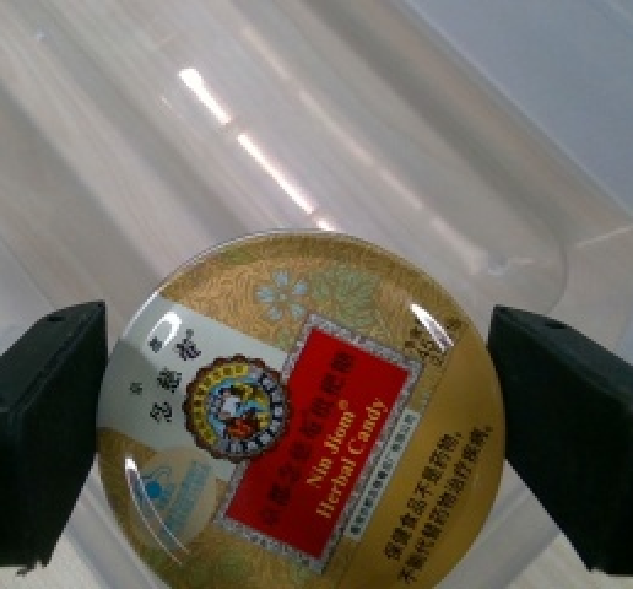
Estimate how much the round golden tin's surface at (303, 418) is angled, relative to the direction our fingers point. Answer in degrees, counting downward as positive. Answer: -19
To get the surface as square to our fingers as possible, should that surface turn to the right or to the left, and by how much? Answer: Turn it 3° right.
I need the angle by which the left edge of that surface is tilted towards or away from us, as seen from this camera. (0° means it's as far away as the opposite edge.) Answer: 4° towards.
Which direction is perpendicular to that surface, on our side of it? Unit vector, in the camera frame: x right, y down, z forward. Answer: (0.10, -0.02, -1.00)
